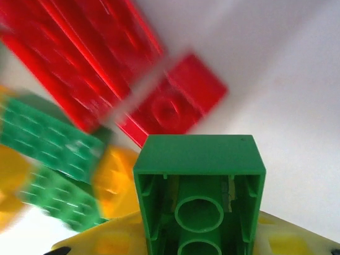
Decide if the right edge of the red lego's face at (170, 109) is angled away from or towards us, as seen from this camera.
Towards us
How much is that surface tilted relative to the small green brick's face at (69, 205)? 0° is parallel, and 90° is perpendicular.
1°
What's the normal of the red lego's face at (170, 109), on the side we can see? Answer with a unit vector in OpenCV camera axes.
(-0.19, 0.20, -0.96)
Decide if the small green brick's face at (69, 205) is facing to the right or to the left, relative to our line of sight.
To the left
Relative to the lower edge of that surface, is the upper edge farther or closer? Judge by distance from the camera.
Closer
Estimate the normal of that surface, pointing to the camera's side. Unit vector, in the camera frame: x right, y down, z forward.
(-0.18, 0.23, -0.96)
